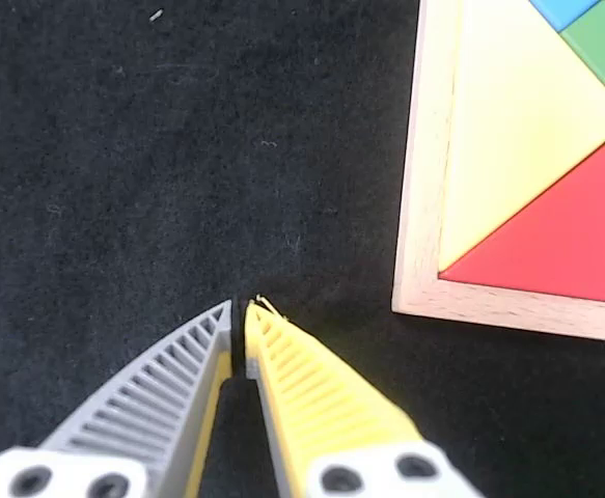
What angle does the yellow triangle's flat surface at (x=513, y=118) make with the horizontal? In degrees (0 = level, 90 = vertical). 0 degrees
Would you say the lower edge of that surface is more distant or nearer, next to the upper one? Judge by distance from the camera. Nearer
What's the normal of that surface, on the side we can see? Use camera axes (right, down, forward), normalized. x=0.06, y=-0.08, z=-0.99
